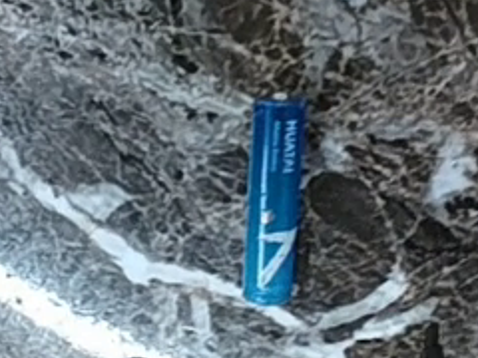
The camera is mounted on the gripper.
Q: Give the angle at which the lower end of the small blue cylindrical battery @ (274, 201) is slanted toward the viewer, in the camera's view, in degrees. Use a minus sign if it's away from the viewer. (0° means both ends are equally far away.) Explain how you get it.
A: Ends: lower (267, 305); upper (282, 97)
Axis, upper to lower (right, down, forward): (-0.06, 0.97, 0.24)
Result: -16
